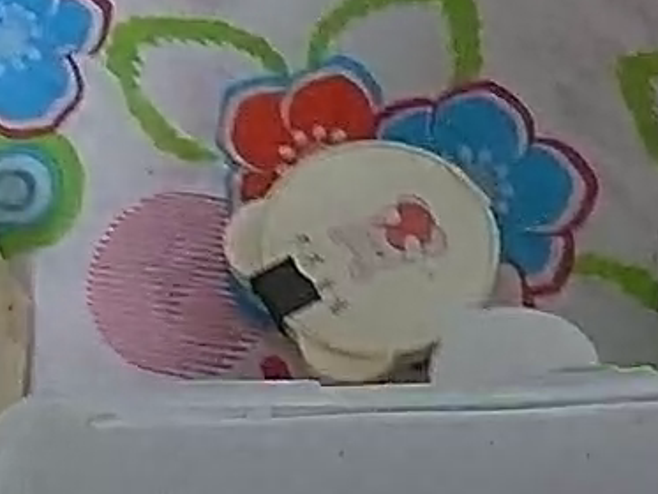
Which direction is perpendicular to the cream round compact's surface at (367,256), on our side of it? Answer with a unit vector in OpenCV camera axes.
x=-0.02, y=-0.48, z=-0.88
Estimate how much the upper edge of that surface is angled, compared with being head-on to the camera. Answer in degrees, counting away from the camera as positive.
28
